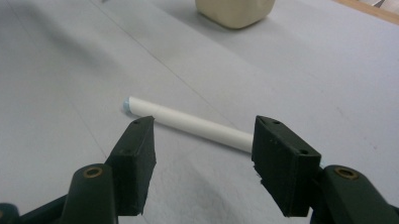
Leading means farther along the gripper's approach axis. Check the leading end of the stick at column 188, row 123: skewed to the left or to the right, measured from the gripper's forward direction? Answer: To the left.
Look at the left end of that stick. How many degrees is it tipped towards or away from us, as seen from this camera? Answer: Away from us by 10 degrees.
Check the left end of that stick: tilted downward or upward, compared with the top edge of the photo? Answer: Upward.
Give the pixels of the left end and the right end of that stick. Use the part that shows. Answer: column 123, row 102 and column 253, row 144
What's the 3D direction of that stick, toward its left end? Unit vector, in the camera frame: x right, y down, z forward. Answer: x=-0.95, y=-0.30, z=0.12
